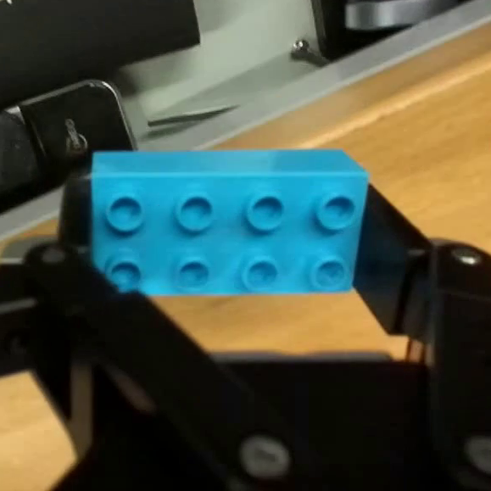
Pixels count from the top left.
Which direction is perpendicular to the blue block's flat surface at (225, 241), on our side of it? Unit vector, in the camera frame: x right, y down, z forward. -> [0.22, 0.32, -0.92]
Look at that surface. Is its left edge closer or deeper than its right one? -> Closer
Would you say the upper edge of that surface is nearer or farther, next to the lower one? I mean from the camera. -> Nearer
